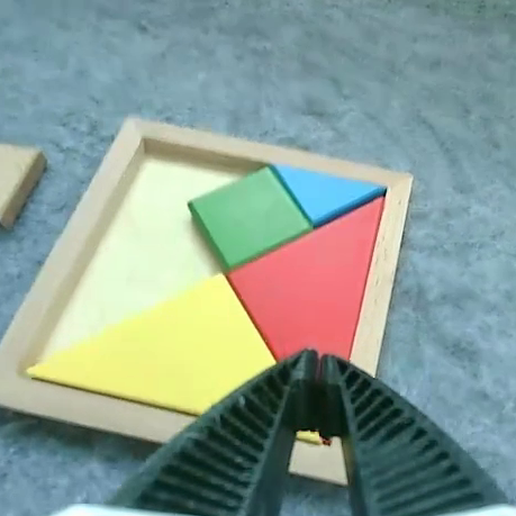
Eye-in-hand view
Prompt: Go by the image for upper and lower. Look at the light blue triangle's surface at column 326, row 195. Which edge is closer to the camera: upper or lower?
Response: lower

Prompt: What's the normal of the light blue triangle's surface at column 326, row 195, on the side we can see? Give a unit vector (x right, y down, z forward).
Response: (-0.08, -0.52, -0.85)

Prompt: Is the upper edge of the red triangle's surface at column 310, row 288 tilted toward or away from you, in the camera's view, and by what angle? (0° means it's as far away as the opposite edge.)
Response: 26 degrees away

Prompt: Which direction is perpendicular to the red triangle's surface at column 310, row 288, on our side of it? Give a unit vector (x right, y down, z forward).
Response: (-0.08, -0.49, -0.87)

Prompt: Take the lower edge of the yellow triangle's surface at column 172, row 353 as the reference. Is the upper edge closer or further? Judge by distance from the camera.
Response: further

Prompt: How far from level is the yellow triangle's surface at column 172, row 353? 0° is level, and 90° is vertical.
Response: 1 degree

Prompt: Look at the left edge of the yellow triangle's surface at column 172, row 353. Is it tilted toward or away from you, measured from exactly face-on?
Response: away

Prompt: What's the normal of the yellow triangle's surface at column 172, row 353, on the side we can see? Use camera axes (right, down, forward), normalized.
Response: (-0.09, -0.49, -0.87)

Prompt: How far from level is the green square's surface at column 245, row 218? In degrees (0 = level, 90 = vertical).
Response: 1 degree

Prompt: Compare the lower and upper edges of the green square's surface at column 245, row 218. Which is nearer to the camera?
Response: lower

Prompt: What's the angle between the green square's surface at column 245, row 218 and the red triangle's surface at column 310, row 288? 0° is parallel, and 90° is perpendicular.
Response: 1 degree

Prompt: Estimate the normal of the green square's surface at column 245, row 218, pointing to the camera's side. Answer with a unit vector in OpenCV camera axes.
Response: (-0.09, -0.51, -0.86)

